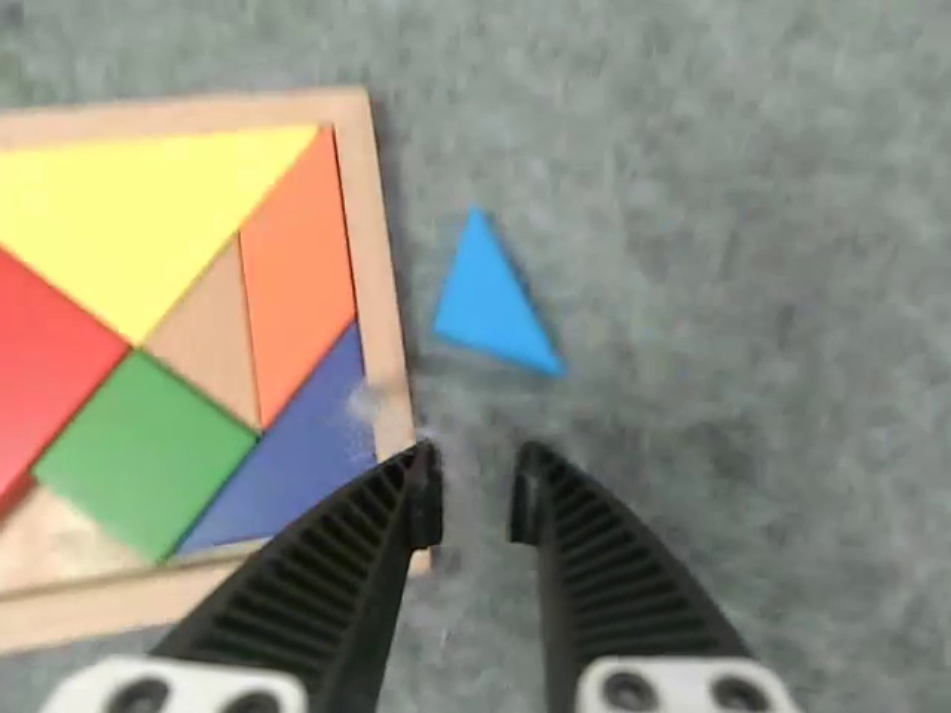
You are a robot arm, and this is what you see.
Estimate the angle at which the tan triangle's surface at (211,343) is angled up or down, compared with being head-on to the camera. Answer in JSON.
{"direction": "up", "degrees": 8}
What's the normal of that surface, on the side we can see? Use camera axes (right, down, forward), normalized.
[0.14, -0.12, -0.98]
